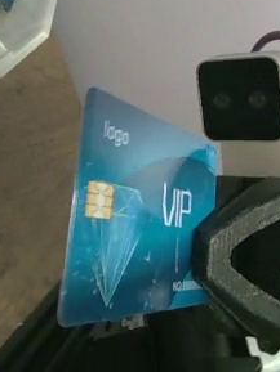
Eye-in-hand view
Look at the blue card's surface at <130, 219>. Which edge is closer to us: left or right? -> left
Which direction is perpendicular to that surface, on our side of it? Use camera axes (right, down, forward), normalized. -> x=0.87, y=0.05, z=-0.50
